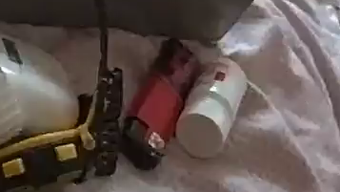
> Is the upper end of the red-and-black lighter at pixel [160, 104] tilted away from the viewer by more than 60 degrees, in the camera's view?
No.
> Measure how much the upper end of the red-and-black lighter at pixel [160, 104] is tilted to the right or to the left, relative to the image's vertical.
To the right by 23 degrees.
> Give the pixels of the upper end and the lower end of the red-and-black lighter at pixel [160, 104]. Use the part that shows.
[184, 43] and [133, 164]
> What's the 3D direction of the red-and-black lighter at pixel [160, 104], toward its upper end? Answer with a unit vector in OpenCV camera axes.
x=0.26, y=-0.60, z=0.76
